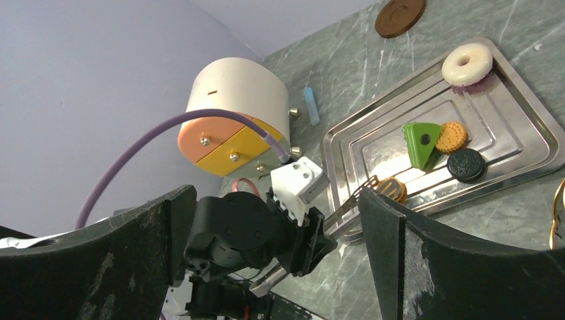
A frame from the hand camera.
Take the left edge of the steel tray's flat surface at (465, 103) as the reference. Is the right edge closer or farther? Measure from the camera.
closer
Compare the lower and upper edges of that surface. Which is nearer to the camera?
the lower edge
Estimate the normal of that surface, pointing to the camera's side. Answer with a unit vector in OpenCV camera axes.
x=-0.72, y=-0.37, z=-0.59
